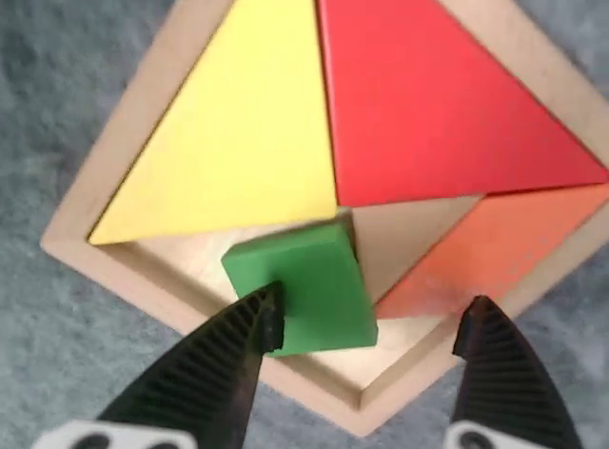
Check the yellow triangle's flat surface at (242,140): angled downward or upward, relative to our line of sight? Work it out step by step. Normal (right, down, forward): x=-0.03, y=0.40, z=-0.91
Result: downward
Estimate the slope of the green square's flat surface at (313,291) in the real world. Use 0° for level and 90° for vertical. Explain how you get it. Normal (right, down, forward): x=-0.16, y=0.48, z=-0.87
Up: x=-0.02, y=0.42, z=-0.91
Result: 9 degrees
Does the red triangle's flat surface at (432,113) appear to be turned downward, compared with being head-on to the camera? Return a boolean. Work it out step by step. Normal (right, down, forward): x=-0.01, y=0.40, z=-0.92
Result: true
